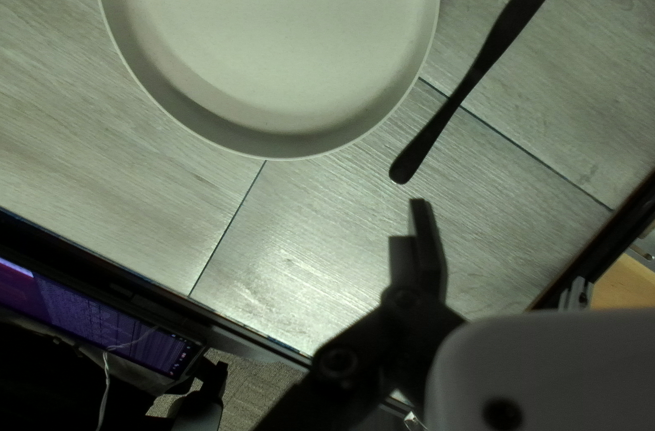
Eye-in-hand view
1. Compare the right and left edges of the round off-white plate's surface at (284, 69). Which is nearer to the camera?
The right edge.
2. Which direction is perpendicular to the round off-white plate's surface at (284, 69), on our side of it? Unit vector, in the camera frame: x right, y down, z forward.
x=-0.09, y=0.39, z=-0.92
